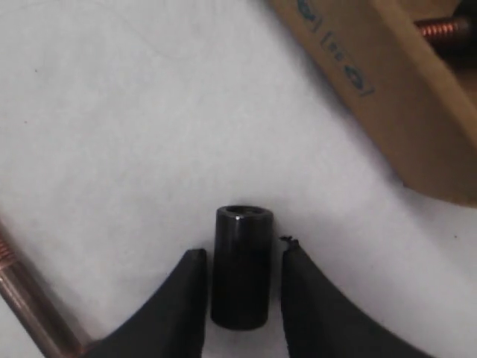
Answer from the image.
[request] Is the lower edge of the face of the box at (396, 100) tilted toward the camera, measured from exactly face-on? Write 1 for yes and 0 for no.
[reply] 0
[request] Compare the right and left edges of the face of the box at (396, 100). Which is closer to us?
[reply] The right edge
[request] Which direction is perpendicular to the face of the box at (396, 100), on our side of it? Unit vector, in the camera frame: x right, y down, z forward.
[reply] x=-0.81, y=0.59, z=-0.04
